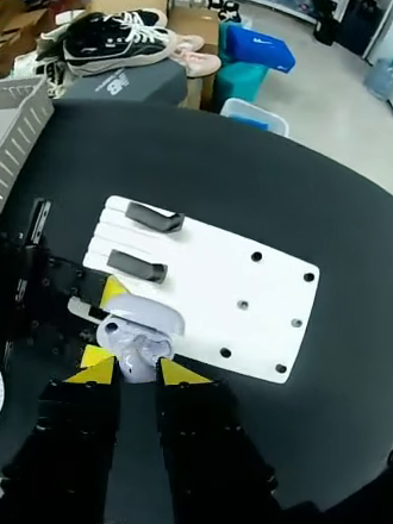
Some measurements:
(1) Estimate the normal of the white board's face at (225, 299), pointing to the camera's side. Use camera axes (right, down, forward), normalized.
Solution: (0.11, -0.16, -0.98)
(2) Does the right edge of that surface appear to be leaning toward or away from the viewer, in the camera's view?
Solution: away
